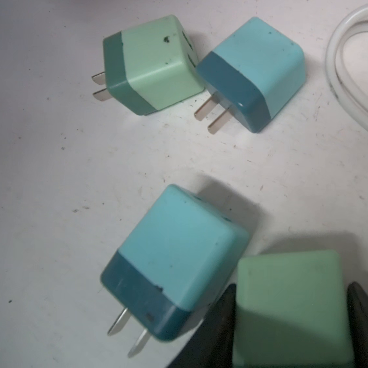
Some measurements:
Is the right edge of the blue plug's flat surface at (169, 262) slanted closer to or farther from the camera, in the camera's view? closer to the camera
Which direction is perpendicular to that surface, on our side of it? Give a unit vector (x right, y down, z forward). (-0.50, -0.31, -0.81)
